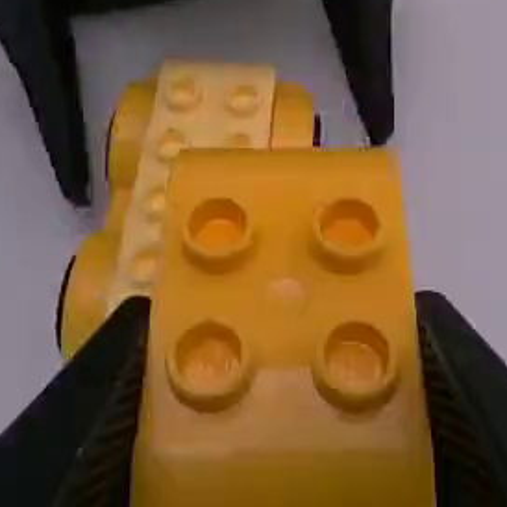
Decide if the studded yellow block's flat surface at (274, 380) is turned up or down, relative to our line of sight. Up.
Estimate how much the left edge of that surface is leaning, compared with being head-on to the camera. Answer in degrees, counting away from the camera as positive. 1
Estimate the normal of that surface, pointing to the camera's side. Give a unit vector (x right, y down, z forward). (-0.04, -0.41, -0.91)
